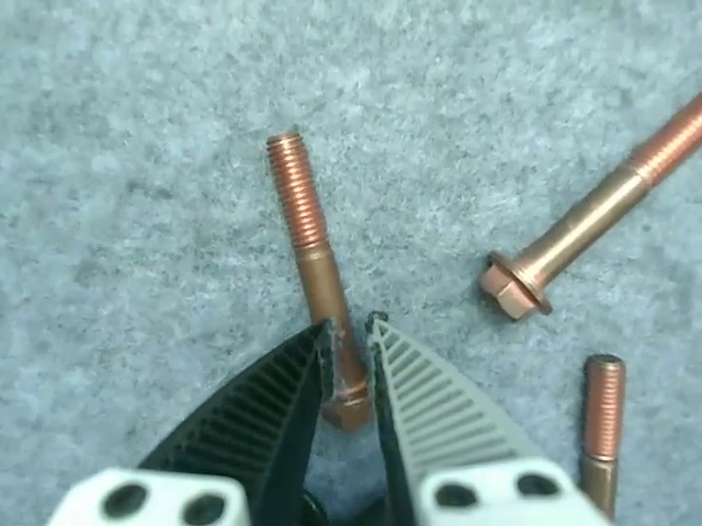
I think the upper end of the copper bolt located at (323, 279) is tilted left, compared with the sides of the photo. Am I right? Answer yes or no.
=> Yes.
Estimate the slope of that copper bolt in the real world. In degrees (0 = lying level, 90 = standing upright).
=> 2°.
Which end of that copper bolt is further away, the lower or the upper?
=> Lower.
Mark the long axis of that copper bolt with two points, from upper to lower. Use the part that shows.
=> (279, 135) and (367, 425)
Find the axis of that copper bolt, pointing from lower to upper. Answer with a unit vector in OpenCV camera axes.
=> (-0.27, -0.94, -0.18)
